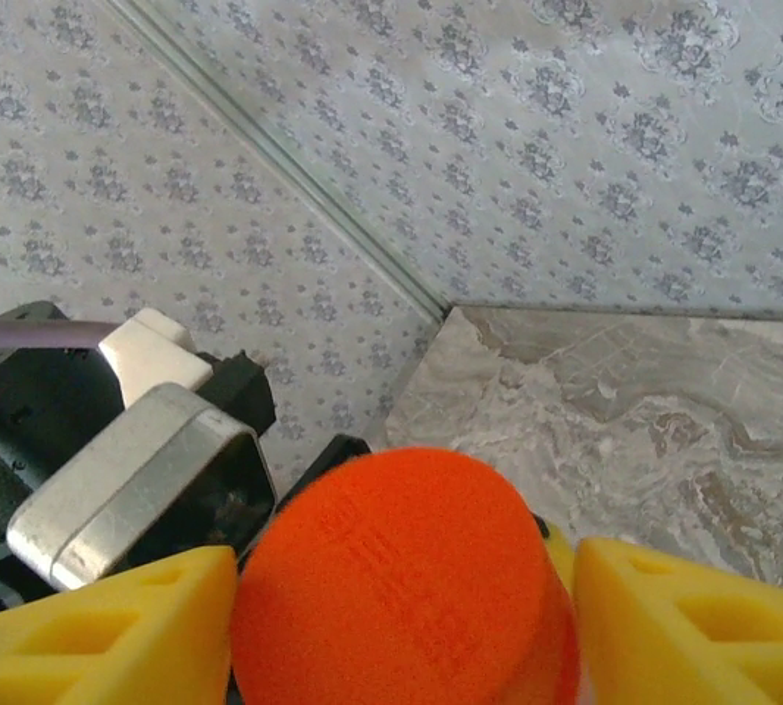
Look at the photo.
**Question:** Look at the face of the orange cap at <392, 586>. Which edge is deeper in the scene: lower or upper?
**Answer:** Upper.

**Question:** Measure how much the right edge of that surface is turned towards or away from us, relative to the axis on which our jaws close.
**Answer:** 12° towards.

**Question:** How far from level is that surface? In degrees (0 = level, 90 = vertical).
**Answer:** 29°.

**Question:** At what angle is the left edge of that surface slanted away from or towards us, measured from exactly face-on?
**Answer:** 14° away.

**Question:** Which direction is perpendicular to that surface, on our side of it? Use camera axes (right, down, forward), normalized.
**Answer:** (-0.23, -0.60, -0.77)

